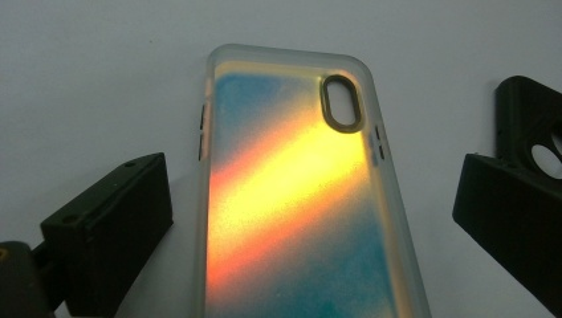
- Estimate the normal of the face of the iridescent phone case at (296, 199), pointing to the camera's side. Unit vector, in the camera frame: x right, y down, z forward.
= (0.20, -0.45, -0.87)
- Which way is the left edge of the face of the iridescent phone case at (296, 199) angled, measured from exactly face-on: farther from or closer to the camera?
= closer to the camera
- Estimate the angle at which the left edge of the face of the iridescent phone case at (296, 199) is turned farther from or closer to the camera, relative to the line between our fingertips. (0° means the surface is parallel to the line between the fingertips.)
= closer to the camera by 11°
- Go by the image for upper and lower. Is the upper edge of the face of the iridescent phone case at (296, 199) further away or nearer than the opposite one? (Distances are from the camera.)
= further away
